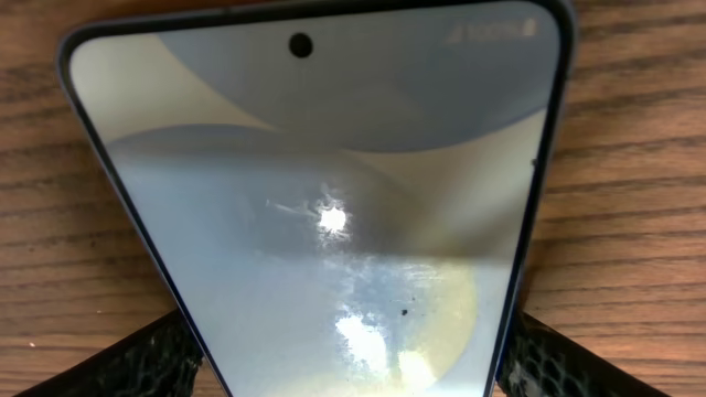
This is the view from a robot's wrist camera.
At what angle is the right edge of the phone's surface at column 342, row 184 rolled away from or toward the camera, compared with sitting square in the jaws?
Toward the camera by 2 degrees.
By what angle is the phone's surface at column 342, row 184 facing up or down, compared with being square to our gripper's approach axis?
Down by 6 degrees.
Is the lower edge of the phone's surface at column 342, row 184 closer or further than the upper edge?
Further.
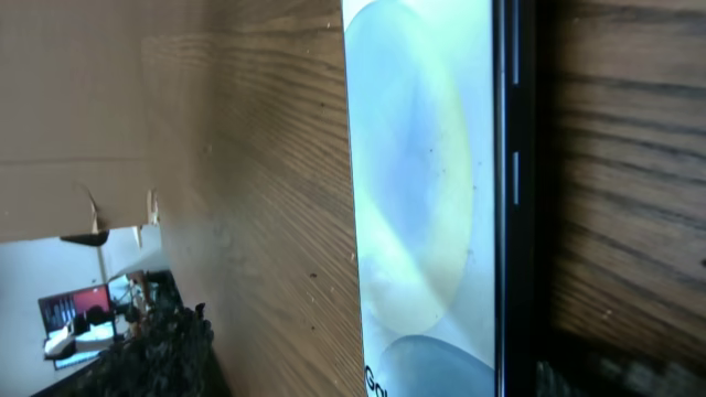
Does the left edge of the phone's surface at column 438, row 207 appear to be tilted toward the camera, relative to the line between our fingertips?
No.
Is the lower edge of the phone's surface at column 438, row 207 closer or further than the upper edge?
Further.
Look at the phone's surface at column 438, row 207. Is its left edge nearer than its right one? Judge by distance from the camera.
No.
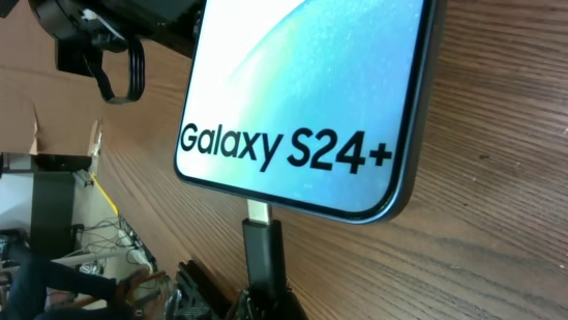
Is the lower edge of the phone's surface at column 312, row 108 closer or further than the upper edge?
Closer.
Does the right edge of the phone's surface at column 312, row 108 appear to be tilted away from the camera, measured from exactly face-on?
No.
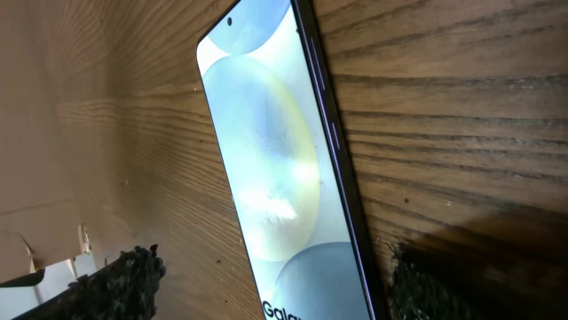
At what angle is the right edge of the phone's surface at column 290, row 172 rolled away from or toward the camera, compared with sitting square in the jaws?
Toward the camera by 44 degrees.
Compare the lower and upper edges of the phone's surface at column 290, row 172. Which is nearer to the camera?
The upper edge.
